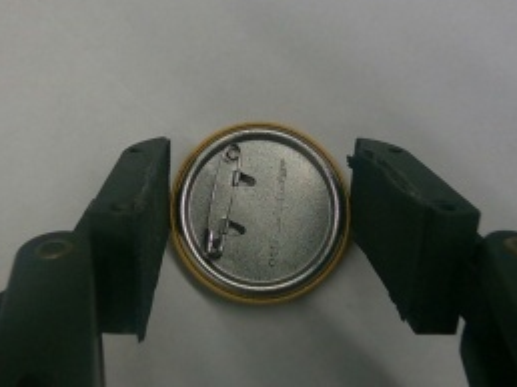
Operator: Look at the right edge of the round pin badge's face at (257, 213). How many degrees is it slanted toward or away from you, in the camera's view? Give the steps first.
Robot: Normal (right, down, forward): [0.05, -0.13, -0.99]
Result: 3° away from me
